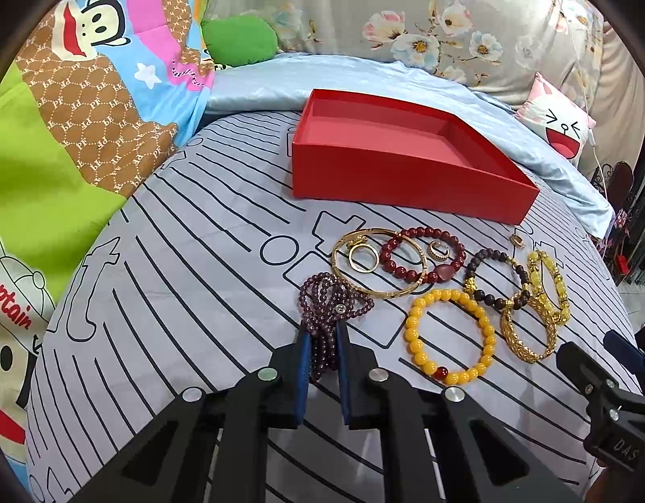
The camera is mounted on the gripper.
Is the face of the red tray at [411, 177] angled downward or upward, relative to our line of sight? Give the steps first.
Normal (right, down, forward): [-0.03, 0.75, -0.66]
Result: down
